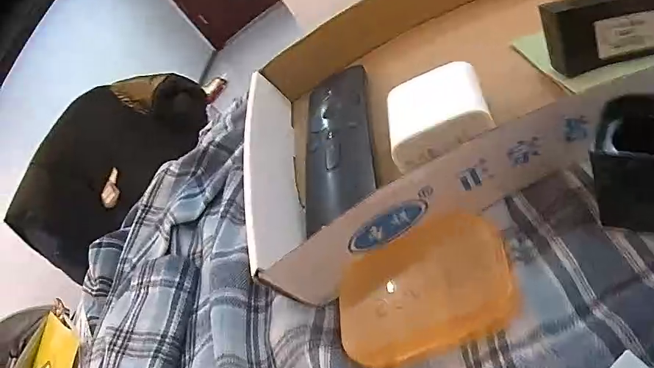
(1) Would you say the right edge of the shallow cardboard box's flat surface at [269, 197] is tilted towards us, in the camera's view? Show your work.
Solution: Normal (right, down, forward): x=0.75, y=-0.60, z=-0.29
Result: No.
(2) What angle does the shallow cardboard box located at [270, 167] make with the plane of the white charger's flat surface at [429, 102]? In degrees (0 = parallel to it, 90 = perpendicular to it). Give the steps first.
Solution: Ends: upper [271, 68]; lower [279, 267]
Axis, lower to upper (right, down, forward): x=-0.16, y=-0.60, z=0.78
Other normal: x=-0.57, y=-0.58, z=-0.58
Result: 1°.
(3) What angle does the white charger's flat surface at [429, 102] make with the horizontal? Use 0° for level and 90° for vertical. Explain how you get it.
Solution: Normal (right, down, forward): x=-0.57, y=-0.58, z=-0.58
Up: x=-0.58, y=-0.60, z=-0.55
Result: 2°.
